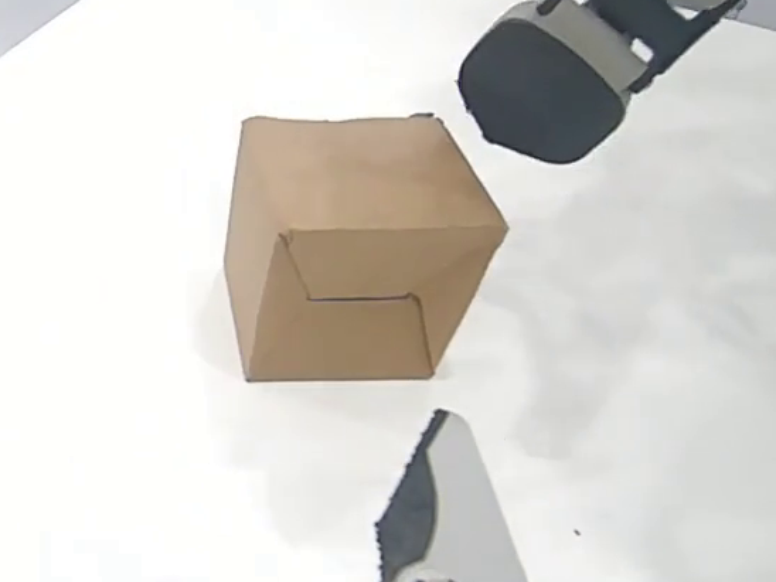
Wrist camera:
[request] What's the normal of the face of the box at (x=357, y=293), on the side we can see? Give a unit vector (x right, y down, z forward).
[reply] x=0.26, y=0.66, z=-0.71
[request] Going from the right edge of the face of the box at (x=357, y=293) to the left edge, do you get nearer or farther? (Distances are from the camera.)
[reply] Nearer
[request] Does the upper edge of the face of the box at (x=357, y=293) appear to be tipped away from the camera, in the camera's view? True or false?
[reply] False
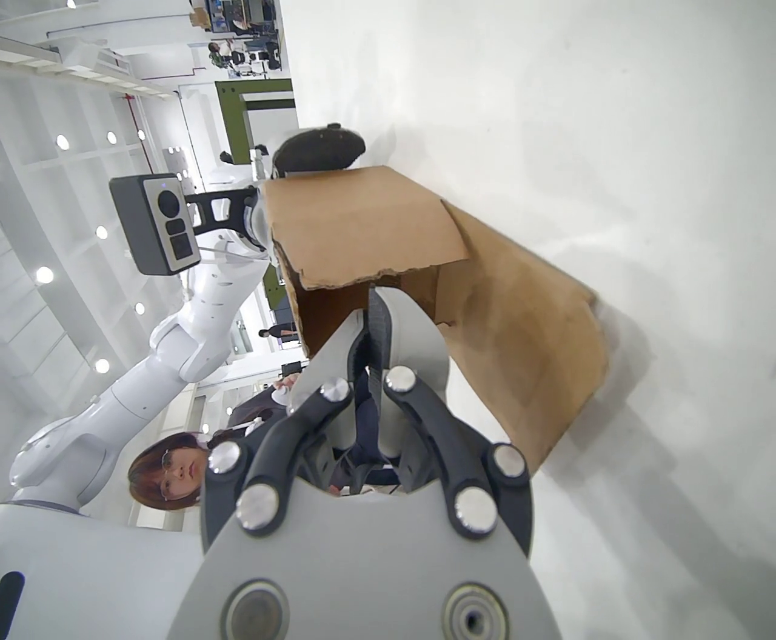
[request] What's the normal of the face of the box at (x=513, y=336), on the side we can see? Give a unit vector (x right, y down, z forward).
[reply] x=-0.94, y=0.19, z=-0.27
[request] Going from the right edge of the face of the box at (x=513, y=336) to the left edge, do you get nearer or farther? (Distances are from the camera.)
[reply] Farther
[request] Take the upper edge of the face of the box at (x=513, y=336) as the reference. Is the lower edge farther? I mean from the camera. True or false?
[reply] True
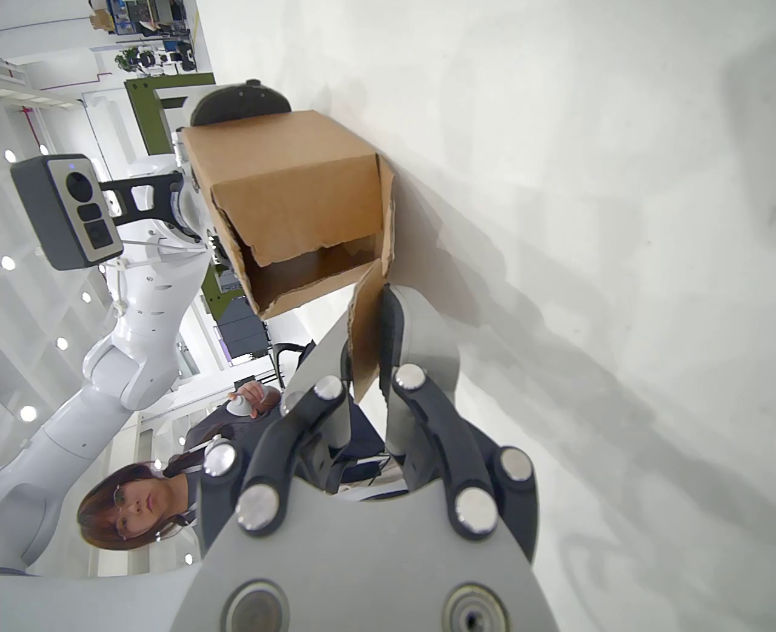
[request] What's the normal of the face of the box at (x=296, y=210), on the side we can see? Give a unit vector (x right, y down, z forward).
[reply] x=0.49, y=0.49, z=-0.72
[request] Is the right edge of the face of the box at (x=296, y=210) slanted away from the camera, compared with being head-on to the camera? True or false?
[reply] True
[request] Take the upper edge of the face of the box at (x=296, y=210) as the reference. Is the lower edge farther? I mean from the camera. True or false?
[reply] True
